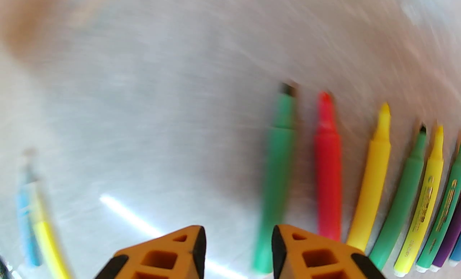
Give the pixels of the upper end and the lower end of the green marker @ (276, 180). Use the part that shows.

(288, 84) and (259, 272)

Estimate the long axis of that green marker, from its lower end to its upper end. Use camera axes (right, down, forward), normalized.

x=0.13, y=-0.99, z=0.00

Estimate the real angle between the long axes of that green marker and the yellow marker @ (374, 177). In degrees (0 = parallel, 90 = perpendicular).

7 deg

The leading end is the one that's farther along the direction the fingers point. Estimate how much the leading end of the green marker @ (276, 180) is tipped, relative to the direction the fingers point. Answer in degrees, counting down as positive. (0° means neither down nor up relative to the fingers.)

-55

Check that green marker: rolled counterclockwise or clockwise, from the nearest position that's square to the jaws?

clockwise

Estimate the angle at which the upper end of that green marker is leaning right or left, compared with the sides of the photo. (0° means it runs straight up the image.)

right by 9 deg

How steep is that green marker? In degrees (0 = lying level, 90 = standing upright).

1 deg

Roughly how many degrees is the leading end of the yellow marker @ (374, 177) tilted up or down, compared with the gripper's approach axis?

up by 51 deg

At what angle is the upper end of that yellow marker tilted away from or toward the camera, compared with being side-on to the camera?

away from the camera by 1 deg

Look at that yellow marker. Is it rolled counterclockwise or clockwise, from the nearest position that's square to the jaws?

clockwise

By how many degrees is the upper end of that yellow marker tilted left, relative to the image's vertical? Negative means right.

-12

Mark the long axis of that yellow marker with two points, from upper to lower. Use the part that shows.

(384, 102) and (354, 249)

